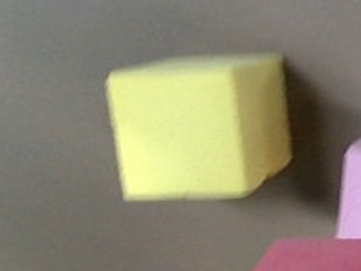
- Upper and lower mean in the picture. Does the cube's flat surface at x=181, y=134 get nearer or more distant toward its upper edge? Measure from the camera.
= nearer
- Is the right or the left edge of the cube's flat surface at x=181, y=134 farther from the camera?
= left
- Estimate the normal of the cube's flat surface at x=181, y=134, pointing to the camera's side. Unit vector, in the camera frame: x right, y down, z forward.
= [-0.44, 0.25, -0.86]
